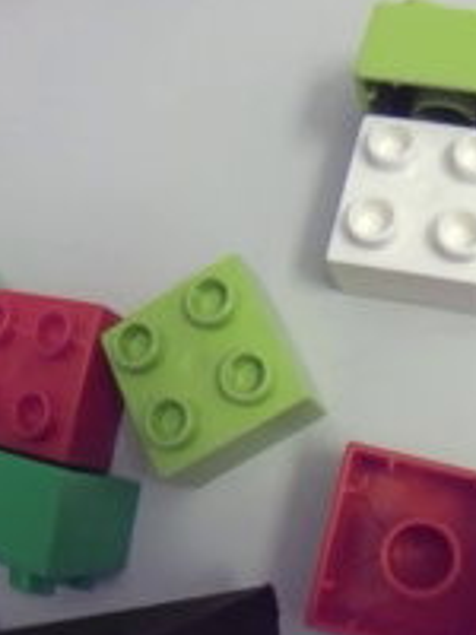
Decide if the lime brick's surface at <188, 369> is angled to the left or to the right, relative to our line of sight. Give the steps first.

Normal (right, down, forward): x=-0.31, y=-0.26, z=-0.91
Result: to the left

